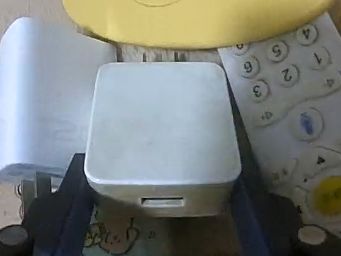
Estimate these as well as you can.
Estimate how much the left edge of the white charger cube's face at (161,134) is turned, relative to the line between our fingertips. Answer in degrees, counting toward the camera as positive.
-2
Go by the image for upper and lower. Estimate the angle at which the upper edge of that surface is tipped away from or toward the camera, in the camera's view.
35° away
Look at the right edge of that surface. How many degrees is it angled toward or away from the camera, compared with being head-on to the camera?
2° toward
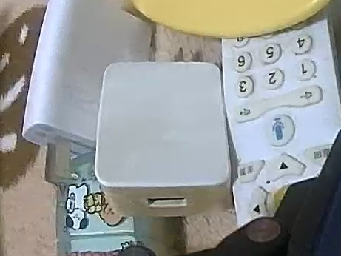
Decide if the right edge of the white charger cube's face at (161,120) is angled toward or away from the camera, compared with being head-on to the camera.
toward
